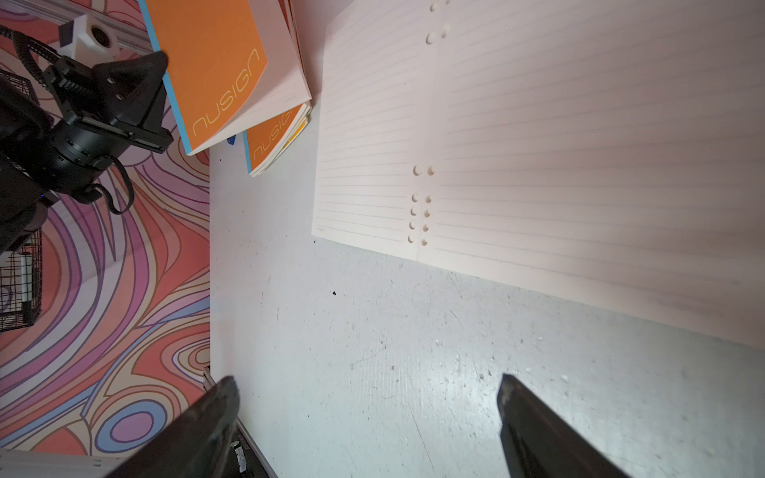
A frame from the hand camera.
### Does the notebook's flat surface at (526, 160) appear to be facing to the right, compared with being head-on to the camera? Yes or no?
no

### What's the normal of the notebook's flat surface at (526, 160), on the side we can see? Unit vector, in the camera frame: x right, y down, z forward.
x=-0.69, y=0.00, z=-0.72

